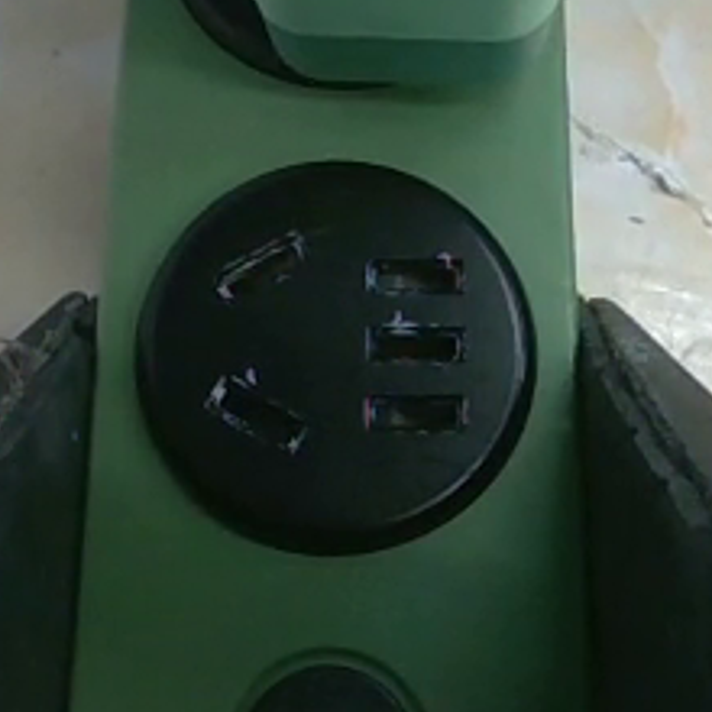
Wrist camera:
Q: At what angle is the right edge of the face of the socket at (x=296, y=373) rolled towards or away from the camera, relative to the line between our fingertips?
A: Towards by 1°.
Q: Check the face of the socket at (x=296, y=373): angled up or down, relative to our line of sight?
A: Up.
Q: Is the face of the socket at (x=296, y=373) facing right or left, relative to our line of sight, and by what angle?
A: Left by 2°.
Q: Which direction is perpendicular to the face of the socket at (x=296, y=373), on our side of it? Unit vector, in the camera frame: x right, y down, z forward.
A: [0.00, -0.28, -0.96]
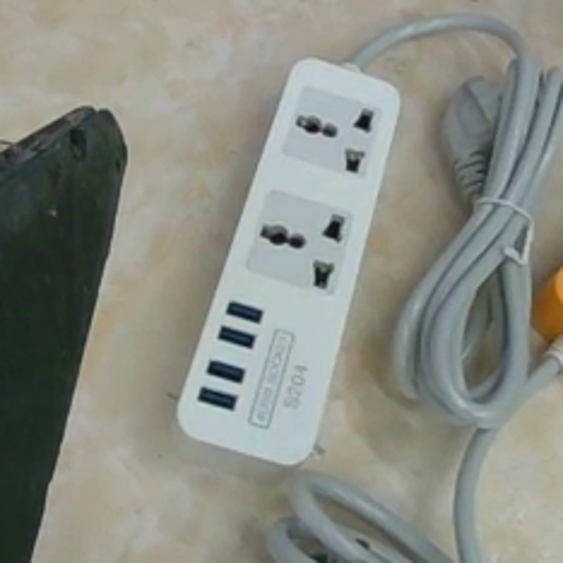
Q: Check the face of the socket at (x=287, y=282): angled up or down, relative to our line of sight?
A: Up.
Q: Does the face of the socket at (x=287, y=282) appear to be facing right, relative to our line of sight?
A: Yes.
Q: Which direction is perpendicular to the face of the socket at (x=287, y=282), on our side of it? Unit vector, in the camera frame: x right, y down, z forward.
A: [0.14, -0.34, -0.93]
